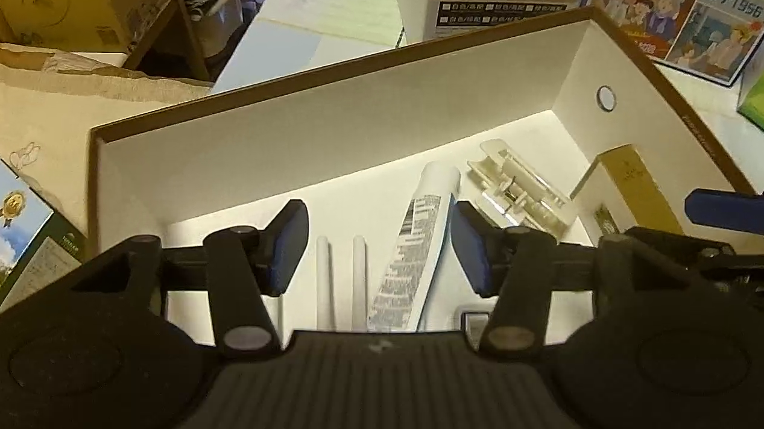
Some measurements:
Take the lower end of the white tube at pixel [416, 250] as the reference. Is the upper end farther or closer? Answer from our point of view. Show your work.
Ends: upper [441, 162]; lower [390, 337]
Axis, lower to upper (right, down, forward): x=0.29, y=-0.90, z=0.33
Result: Farther
